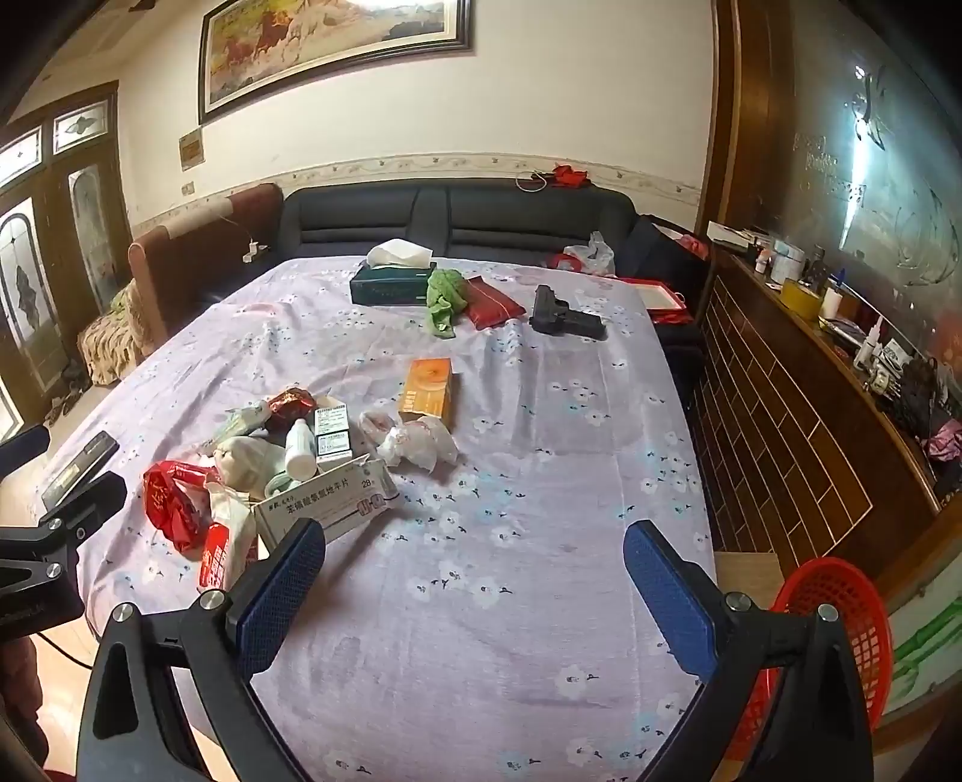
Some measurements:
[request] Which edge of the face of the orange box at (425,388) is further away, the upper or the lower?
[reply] the upper edge
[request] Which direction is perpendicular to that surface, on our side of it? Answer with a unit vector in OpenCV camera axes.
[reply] [0.04, -0.78, -0.62]
